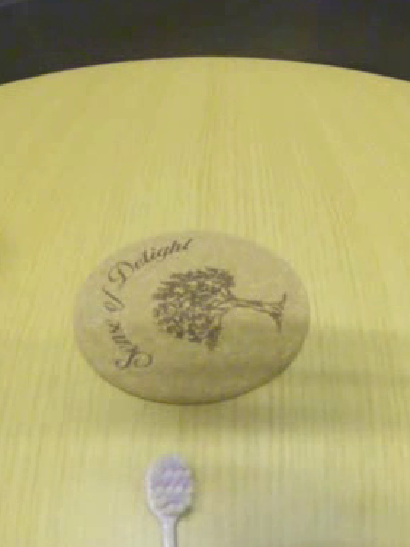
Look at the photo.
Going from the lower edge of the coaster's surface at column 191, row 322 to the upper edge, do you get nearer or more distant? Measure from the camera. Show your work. Normal (right, down, forward): (-0.01, -0.65, -0.76)
Result: More distant.
